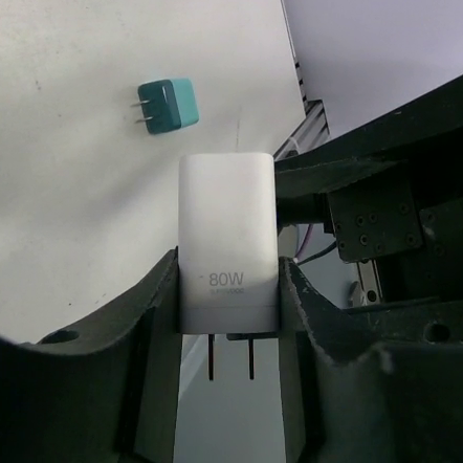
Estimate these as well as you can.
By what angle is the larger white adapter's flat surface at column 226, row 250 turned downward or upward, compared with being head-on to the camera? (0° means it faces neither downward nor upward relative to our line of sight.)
7 degrees upward.
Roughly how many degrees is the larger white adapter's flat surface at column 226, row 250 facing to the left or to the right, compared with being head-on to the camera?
4 degrees to the left.
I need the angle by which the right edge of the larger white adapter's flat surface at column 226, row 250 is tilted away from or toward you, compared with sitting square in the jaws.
0 degrees.
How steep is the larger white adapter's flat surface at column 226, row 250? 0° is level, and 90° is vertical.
63 degrees.
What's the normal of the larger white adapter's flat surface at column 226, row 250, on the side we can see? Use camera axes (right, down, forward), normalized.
x=-0.06, y=-0.16, z=-0.99
